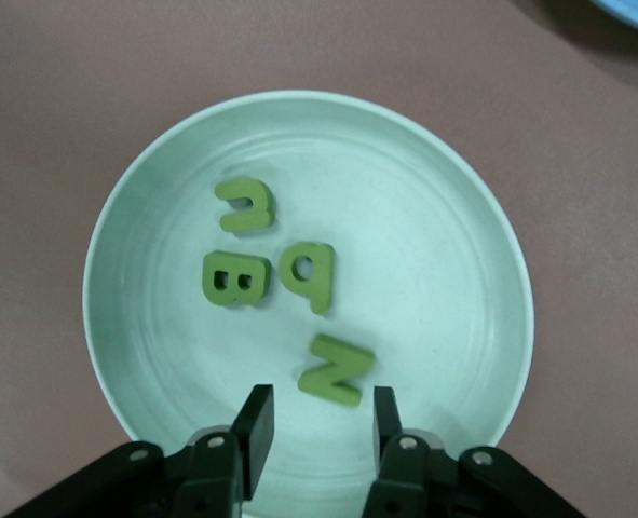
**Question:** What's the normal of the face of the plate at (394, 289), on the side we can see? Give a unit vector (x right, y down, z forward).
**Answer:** x=-0.18, y=0.17, z=-0.97

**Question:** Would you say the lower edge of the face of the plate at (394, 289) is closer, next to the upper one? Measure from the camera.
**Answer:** no

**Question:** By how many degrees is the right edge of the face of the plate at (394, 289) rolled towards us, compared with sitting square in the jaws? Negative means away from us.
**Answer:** 6

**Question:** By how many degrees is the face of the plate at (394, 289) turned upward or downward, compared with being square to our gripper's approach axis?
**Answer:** down by 6 degrees

